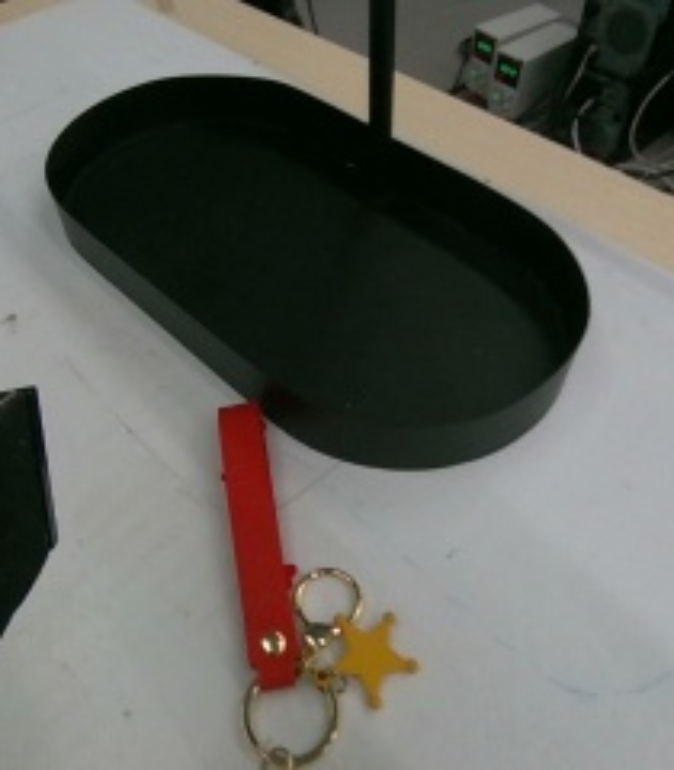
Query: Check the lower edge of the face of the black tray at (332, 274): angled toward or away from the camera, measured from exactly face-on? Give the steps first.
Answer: Normal (right, down, forward): [0.00, -0.62, -0.78]
Result: Toward
